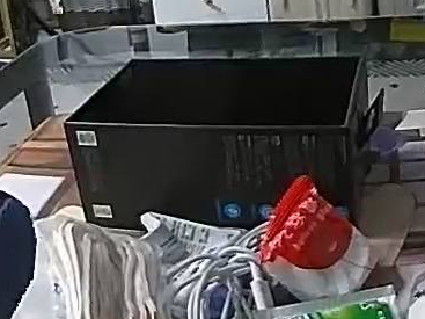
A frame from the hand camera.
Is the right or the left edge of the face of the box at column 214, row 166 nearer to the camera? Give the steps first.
Normal (right, down, forward): x=-0.26, y=0.46, z=-0.85
Result: Right

